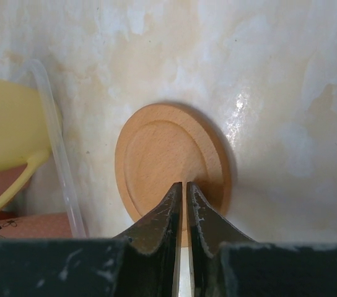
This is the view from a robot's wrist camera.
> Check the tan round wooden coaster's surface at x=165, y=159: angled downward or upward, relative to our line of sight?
downward
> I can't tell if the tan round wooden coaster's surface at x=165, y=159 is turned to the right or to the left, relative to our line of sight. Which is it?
to the left
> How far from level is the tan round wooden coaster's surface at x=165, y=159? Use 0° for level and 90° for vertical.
2°
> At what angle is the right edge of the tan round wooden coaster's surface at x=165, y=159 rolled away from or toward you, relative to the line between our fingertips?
toward me by 35°
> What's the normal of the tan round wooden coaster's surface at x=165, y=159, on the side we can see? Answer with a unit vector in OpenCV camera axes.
(-0.64, 0.13, -0.76)
